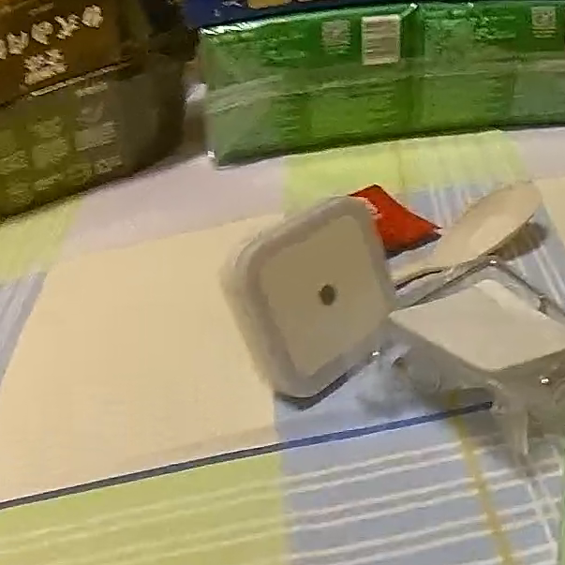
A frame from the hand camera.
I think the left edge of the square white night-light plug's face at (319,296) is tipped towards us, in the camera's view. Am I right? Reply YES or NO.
YES
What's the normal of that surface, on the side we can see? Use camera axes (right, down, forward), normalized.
(0.45, 0.03, -0.89)
